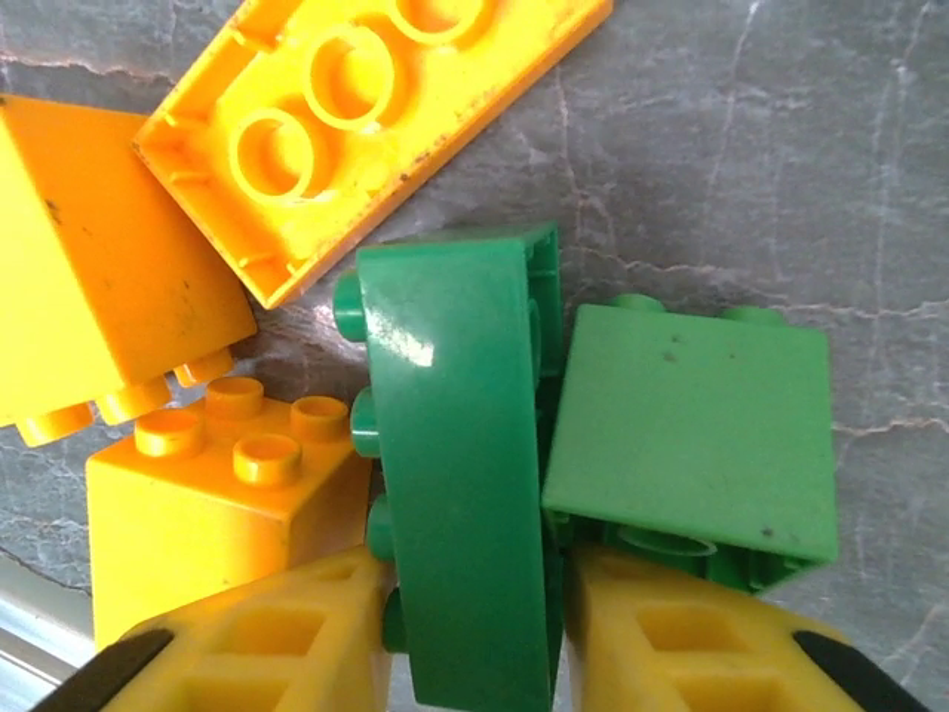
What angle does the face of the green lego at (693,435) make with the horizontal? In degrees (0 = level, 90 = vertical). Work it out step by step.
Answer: Normal (right, down, forward): [-0.11, -0.50, -0.86]
Up: [-0.21, 0.28, -0.94]
Result: 46 degrees
